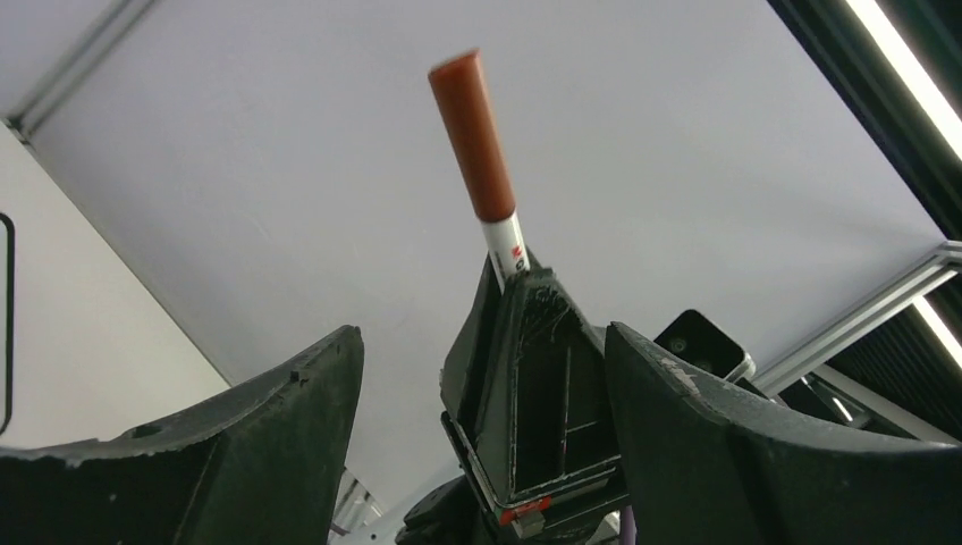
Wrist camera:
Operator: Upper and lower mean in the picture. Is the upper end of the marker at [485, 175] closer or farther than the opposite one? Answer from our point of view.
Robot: closer
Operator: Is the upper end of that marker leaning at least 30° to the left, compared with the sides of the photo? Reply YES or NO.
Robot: NO
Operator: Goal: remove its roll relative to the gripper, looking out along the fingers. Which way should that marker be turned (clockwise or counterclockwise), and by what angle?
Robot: turn it 14° clockwise
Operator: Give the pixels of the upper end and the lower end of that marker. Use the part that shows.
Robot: [450, 57] and [518, 284]
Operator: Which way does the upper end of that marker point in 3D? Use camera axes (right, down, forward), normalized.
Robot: x=-0.26, y=-0.70, z=-0.66
